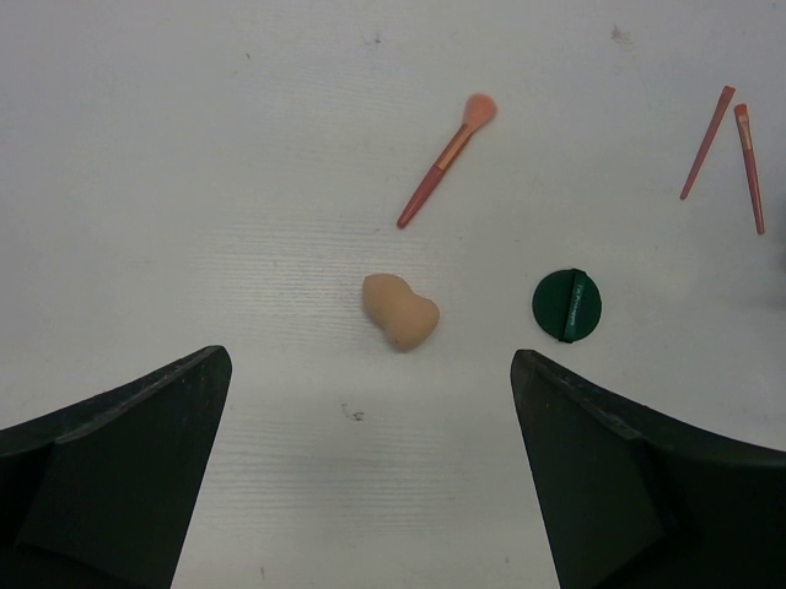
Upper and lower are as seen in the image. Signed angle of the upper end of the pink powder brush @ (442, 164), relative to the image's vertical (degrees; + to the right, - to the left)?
35

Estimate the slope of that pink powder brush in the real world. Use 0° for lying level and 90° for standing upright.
1°

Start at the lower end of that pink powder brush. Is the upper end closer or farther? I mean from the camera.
Farther

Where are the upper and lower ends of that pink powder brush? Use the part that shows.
(490, 97) and (398, 226)

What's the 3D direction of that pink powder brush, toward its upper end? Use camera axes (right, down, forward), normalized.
[0.56, -0.81, 0.14]

